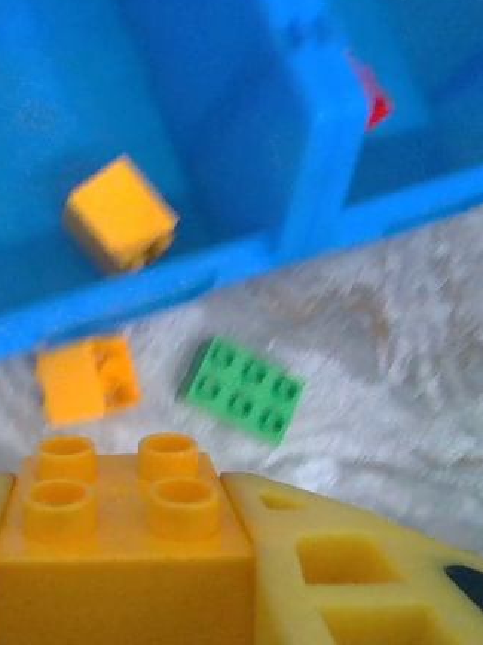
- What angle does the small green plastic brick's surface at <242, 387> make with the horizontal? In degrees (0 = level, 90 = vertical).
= 2 degrees
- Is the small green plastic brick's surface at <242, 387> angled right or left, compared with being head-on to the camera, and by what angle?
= right by 21 degrees
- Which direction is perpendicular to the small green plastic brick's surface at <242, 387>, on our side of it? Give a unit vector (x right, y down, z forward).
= x=0.35, y=-0.17, z=-0.92
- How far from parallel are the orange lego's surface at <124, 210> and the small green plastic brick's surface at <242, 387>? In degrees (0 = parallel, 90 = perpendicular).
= 3 degrees
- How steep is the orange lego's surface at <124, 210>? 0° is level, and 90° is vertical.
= 1 degree
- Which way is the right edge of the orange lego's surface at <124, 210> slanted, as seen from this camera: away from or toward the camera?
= away
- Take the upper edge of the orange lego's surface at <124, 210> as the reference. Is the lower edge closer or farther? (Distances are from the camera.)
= closer
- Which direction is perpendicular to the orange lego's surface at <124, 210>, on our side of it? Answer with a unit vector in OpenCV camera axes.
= x=0.38, y=-0.13, z=-0.92
